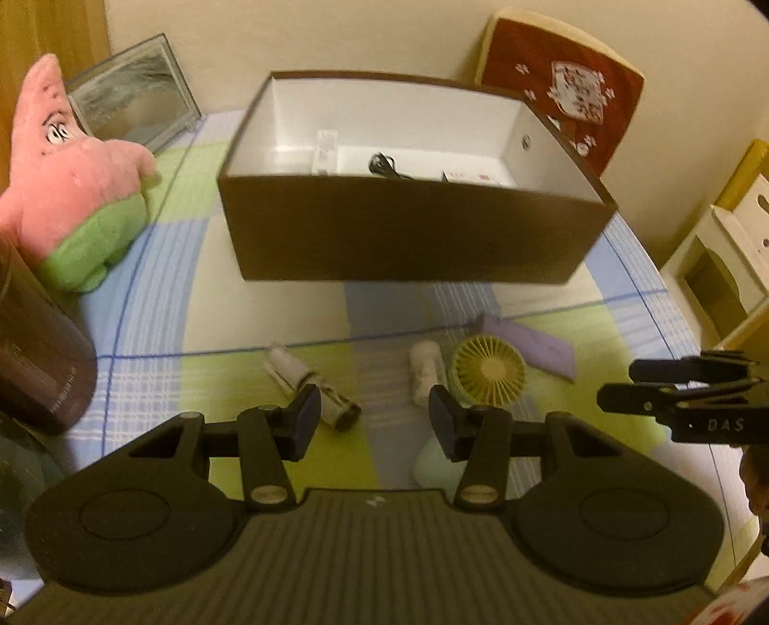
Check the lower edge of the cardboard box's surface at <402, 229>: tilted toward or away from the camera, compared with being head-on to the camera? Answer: away
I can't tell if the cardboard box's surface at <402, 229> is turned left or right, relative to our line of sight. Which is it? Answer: right
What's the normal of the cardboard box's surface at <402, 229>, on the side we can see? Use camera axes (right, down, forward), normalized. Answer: x=0.08, y=0.85, z=-0.52
